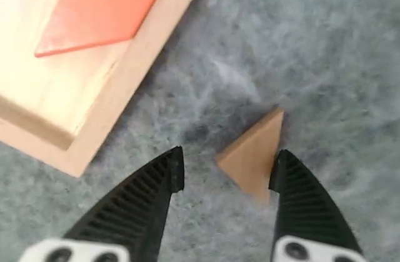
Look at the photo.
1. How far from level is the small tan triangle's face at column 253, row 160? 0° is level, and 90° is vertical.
1°
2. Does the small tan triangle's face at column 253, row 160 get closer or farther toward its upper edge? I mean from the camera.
Closer
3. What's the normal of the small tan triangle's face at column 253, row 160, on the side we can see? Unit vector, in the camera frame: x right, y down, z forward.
(0.04, 0.45, -0.89)
